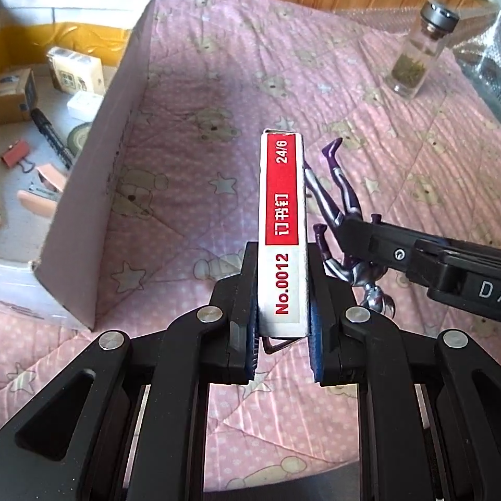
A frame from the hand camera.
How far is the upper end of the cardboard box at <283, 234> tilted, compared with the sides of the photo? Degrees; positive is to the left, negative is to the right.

0

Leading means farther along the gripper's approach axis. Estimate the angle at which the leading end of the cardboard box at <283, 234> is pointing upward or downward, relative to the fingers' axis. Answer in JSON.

{"direction": "up", "degrees": 47}

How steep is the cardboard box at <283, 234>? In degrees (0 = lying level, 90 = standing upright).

13°

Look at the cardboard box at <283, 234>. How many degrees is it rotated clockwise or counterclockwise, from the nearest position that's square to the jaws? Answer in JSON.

{"direction": "CW", "degrees": 1}

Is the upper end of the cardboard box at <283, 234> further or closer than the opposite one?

further

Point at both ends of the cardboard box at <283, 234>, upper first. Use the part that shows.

<283, 130> and <282, 338>

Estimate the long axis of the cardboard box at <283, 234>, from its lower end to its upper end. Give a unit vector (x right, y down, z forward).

[0.04, -0.98, 0.22]

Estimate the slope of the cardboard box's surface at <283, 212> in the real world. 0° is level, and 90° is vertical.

19°

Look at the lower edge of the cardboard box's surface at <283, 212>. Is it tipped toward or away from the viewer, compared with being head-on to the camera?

toward

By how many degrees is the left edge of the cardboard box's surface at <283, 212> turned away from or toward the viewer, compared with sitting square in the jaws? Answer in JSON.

{"direction": "none", "degrees": 0}

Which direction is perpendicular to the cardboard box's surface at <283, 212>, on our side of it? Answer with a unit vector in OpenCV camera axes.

[-0.07, -0.25, -0.97]

